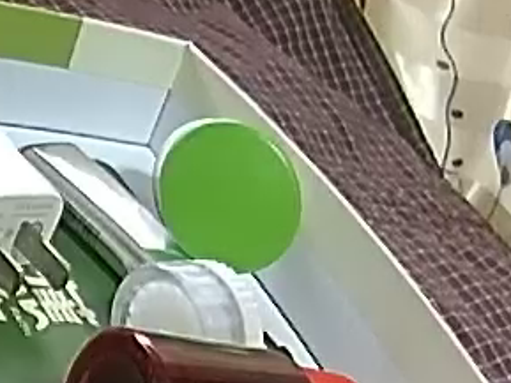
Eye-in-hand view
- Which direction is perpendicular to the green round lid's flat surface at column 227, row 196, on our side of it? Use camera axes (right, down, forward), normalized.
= (0.16, 0.09, -0.98)
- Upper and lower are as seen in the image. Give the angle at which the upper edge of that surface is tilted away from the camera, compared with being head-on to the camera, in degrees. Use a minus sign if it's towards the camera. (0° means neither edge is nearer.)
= -5
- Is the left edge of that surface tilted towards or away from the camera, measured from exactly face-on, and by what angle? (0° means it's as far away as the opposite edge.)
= Towards by 8 deg
